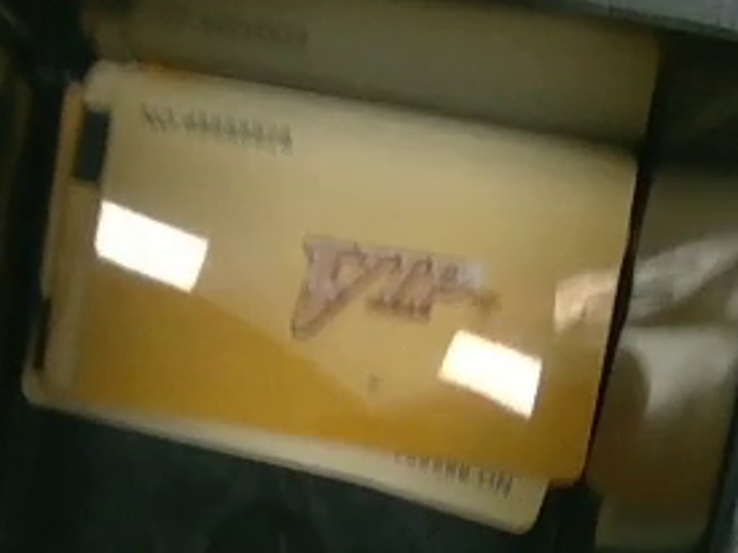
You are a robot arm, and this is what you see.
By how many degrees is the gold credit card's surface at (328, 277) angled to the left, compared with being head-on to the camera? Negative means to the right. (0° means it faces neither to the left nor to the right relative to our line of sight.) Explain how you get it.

Normal (right, down, forward): (0.01, 0.00, -1.00)
Result: 2

